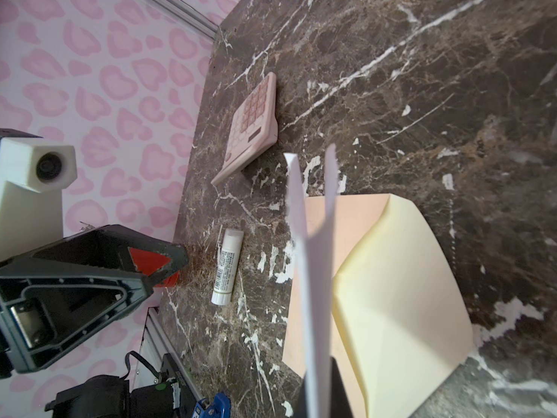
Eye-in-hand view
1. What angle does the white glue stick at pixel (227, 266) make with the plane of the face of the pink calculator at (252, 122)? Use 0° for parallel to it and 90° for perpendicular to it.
8°.
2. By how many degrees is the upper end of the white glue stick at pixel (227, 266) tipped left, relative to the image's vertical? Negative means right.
-11
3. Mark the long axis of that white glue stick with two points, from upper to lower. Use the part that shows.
(234, 229) and (219, 305)
